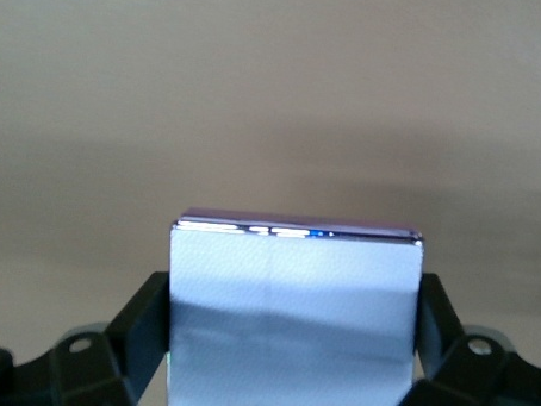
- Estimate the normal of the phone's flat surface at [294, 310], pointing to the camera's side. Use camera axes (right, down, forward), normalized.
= x=-0.14, y=0.26, z=-0.95
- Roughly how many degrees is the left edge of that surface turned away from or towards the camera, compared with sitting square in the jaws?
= Away from the camera by 2 degrees
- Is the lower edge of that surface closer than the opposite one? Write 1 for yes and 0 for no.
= 0
